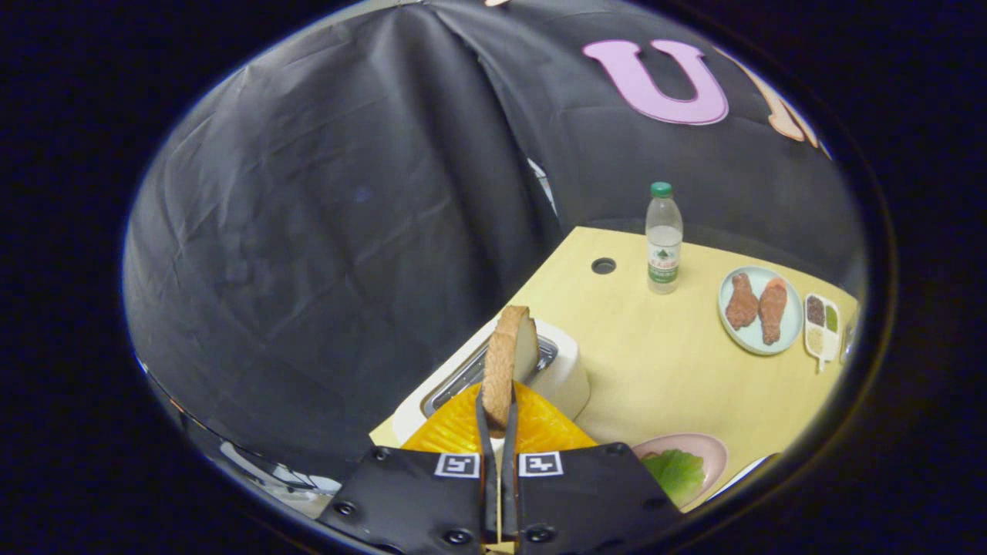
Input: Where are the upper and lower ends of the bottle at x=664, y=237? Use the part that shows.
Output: x=661, y=182 and x=661, y=293
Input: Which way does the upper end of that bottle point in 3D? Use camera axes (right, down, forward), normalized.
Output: x=-0.32, y=-0.81, z=-0.50
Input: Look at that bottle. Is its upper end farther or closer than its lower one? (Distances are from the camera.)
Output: Closer.
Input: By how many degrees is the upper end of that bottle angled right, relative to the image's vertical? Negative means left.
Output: 0
